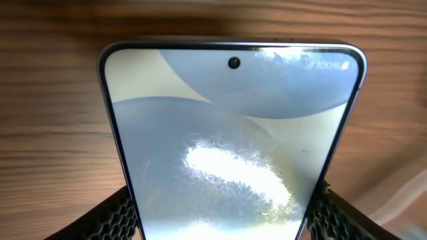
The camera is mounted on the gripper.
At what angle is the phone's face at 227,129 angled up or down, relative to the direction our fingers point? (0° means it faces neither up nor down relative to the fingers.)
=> Down by 3 degrees
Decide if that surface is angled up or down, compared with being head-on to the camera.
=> Down
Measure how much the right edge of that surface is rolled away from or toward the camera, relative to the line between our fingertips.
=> Away from the camera by 1 degree
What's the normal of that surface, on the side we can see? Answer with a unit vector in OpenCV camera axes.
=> [0.01, 0.48, -0.87]
